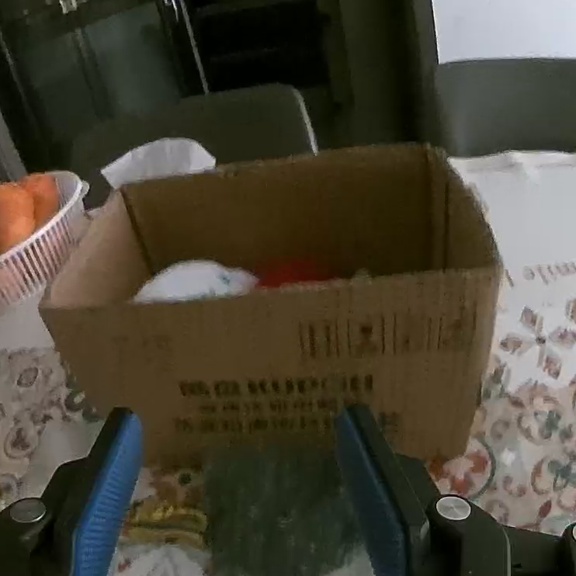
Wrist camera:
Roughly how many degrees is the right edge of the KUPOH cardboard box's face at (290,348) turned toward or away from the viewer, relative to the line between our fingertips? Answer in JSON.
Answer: {"direction": "toward", "degrees": 8}
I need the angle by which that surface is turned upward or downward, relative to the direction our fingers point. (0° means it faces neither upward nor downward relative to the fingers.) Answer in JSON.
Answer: {"direction": "down", "degrees": 25}
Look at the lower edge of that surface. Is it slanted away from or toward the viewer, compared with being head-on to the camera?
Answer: Away.
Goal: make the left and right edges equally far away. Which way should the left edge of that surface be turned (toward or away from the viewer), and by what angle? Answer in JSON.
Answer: {"turn": "toward", "degrees": 5}
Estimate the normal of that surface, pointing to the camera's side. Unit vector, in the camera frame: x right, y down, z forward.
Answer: x=-0.06, y=0.63, z=-0.78
